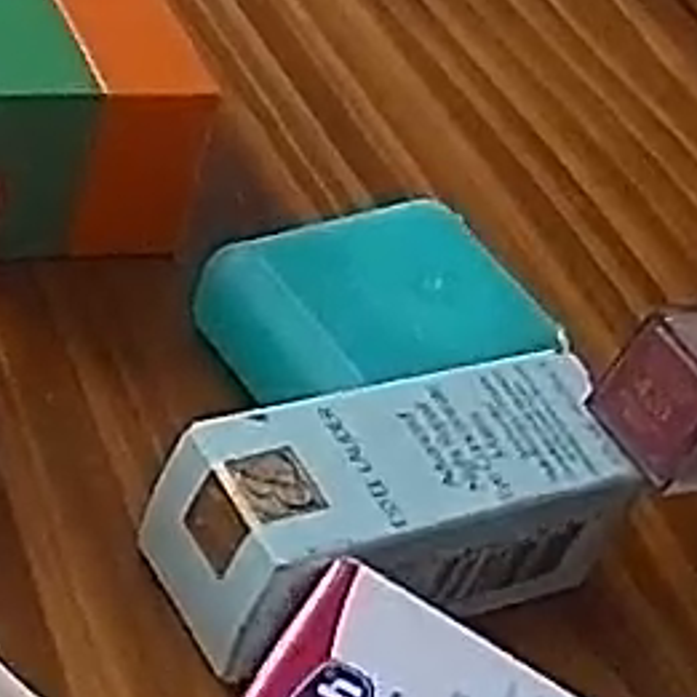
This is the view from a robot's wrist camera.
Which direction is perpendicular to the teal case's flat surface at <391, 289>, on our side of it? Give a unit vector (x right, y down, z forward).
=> [0.29, -0.72, -0.63]
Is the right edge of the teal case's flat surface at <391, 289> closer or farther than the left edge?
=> Farther
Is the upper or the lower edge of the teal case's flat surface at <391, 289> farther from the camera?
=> Upper
